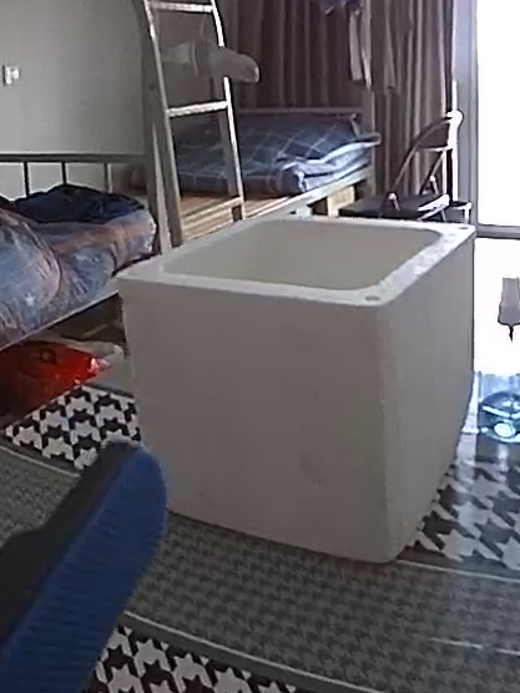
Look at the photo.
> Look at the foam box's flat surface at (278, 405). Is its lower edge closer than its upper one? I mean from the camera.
no
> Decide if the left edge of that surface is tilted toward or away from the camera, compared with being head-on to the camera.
away from the camera
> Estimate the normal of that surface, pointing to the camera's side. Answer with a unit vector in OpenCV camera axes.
[-0.50, 0.36, -0.79]
